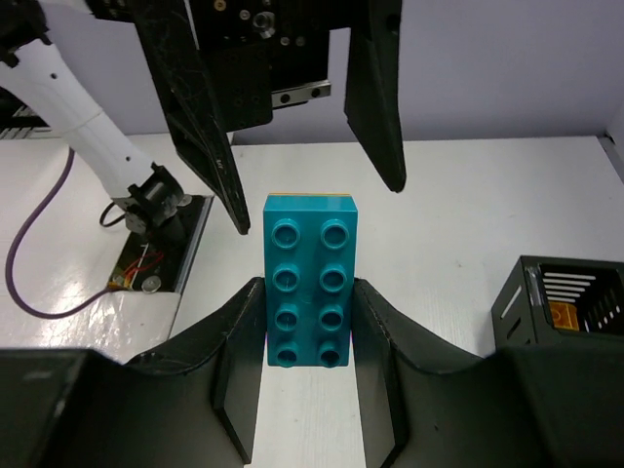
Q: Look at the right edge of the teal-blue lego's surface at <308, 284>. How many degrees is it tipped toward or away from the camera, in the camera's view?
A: 0 deg
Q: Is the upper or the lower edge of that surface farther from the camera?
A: the lower edge
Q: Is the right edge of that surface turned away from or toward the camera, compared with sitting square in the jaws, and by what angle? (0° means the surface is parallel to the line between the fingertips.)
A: away from the camera by 1 deg
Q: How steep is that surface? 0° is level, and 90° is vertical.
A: 55 deg
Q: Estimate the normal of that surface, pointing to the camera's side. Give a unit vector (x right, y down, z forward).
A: x=0.01, y=0.29, z=-0.96
